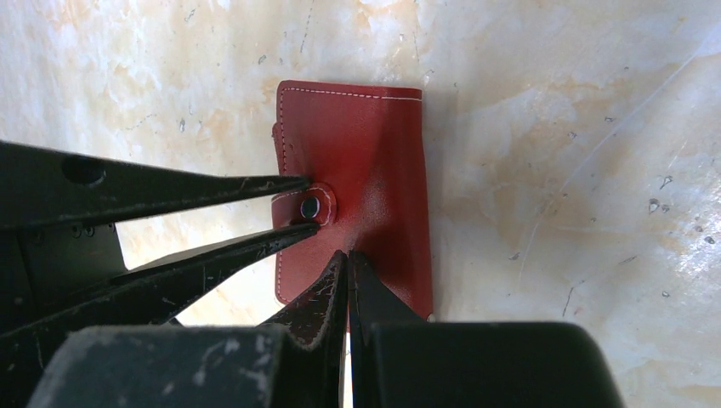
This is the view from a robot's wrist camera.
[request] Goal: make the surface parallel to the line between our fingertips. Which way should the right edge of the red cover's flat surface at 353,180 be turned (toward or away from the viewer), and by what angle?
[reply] turn it away from the viewer by 35 degrees
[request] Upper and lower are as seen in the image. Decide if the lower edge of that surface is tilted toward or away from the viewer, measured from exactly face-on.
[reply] away
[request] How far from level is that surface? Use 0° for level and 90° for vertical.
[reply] 1 degree
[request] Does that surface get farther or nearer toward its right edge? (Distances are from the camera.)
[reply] nearer
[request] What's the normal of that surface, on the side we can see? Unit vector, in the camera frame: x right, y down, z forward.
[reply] (-0.56, 0.21, -0.80)
